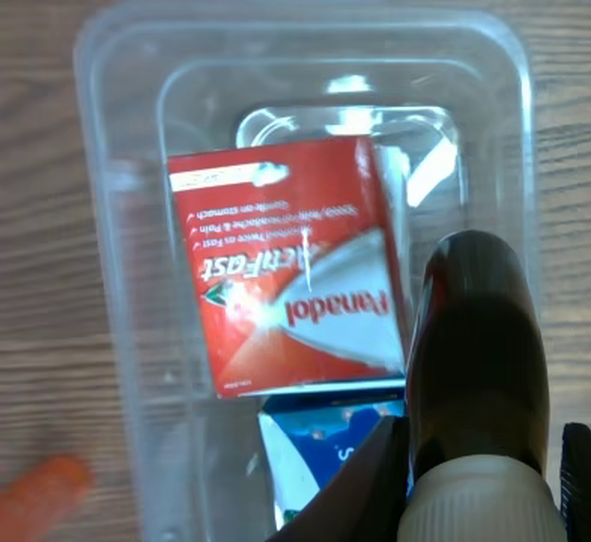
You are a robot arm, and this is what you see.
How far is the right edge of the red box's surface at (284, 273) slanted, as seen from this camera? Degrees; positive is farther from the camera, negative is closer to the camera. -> -16
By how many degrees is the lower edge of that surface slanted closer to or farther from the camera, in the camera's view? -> Farther by 7°.
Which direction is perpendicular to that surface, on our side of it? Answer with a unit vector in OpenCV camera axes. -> x=-0.26, y=0.12, z=-0.96
